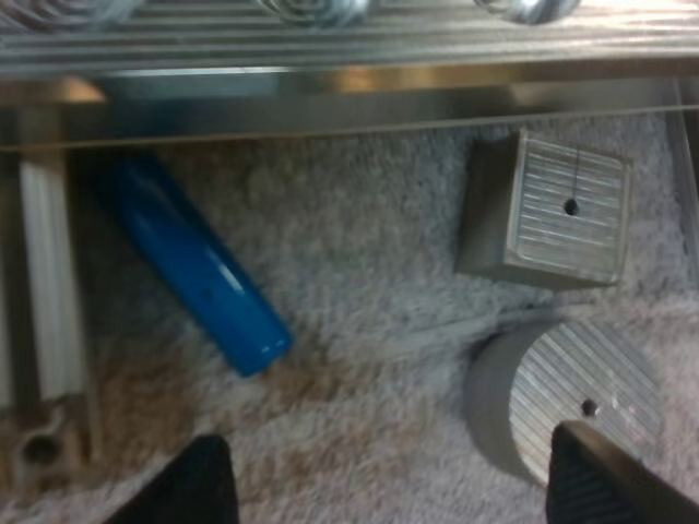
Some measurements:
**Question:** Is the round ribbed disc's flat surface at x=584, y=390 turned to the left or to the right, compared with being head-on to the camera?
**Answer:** right

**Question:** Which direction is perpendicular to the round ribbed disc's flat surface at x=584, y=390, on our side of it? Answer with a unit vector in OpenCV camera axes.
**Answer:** x=0.27, y=-0.14, z=-0.95

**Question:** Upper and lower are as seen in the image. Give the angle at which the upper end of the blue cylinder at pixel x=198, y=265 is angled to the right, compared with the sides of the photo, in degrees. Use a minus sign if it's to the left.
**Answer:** -37

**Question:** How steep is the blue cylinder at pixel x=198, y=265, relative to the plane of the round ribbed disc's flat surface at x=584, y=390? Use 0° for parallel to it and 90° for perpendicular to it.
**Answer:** 4 degrees

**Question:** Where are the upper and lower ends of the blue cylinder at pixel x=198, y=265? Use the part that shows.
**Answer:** x=118, y=161 and x=272, y=362

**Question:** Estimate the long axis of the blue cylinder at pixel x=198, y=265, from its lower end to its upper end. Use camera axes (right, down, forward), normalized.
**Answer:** x=-0.60, y=-0.80, z=0.01

